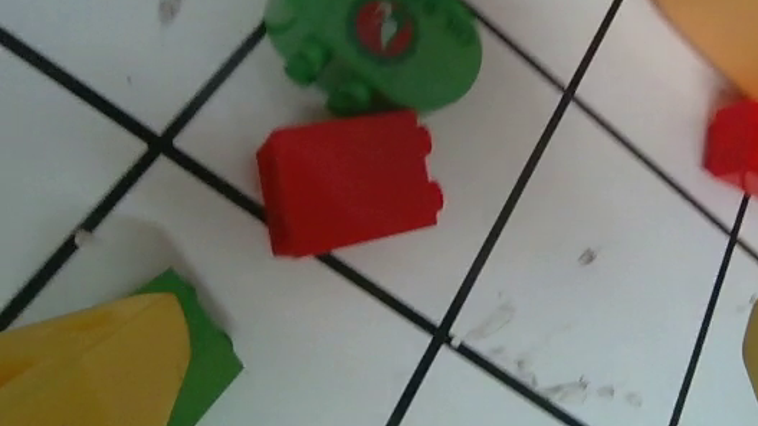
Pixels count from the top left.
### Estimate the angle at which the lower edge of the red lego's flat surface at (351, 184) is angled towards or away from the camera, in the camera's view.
6° towards

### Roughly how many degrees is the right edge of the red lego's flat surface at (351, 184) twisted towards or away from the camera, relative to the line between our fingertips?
27° away

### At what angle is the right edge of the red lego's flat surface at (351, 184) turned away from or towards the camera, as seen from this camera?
16° away

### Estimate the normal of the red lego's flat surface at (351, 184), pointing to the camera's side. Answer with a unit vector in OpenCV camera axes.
[0.32, -0.06, -0.95]

